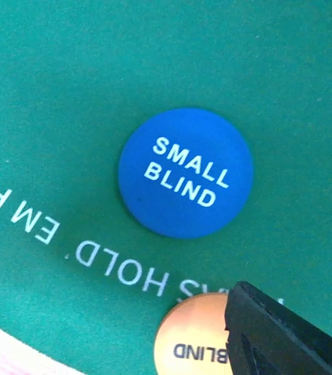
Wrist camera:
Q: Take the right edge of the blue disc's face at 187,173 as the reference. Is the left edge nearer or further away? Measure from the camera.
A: Nearer.
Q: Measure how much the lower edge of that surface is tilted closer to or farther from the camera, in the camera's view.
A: 1° farther.
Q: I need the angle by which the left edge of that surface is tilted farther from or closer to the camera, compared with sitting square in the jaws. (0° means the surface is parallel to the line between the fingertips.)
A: 5° farther.
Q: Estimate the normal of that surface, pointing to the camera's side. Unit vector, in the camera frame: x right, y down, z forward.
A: x=0.09, y=0.07, z=-0.99
